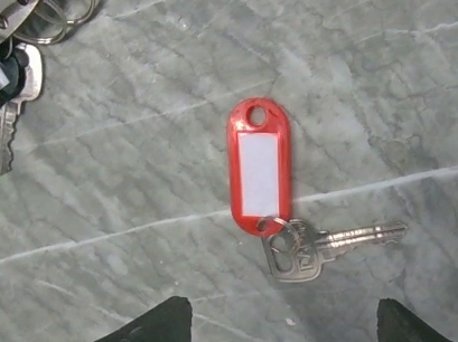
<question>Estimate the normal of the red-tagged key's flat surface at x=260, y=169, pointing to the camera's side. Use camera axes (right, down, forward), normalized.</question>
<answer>[-0.23, 0.21, -0.95]</answer>
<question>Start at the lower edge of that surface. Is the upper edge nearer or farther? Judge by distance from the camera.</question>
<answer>Nearer.</answer>
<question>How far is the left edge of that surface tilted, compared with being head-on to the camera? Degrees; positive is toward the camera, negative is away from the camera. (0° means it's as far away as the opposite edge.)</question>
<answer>-10</answer>
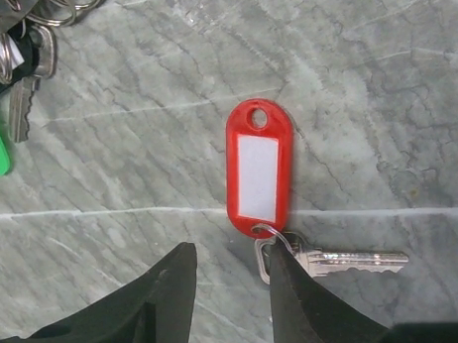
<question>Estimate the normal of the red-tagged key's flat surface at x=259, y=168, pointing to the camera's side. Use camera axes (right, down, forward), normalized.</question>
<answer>[-0.36, 0.34, -0.87]</answer>
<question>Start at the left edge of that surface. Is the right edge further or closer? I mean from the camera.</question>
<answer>Closer.</answer>
